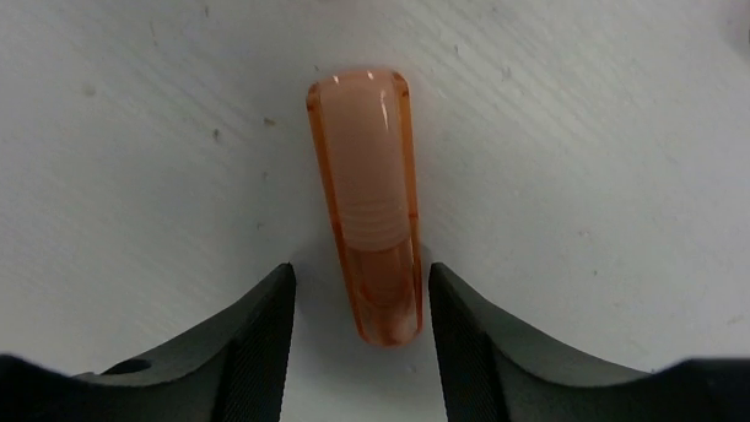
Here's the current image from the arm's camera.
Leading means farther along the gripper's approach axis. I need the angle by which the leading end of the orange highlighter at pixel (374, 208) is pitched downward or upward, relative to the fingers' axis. Upward by 63 degrees
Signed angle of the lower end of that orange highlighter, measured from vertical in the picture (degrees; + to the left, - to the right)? -7
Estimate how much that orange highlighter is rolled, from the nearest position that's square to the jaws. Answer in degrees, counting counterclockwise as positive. 8
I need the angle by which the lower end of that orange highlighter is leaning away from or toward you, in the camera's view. Away from me by 26 degrees
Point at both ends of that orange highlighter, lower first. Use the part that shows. (392, 346) and (356, 70)
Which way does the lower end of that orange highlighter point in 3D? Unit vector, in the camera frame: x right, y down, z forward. x=0.12, y=0.90, z=0.41
